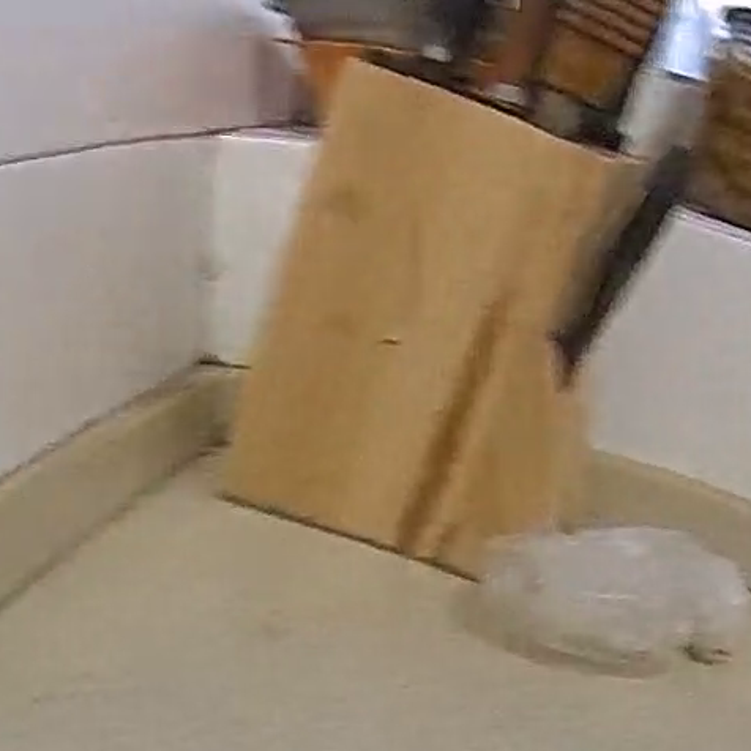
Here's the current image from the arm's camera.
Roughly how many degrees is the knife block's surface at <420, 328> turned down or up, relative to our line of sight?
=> down by 10 degrees
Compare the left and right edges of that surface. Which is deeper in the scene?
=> left
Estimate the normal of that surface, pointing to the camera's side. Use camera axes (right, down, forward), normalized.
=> x=-0.39, y=0.20, z=-0.90
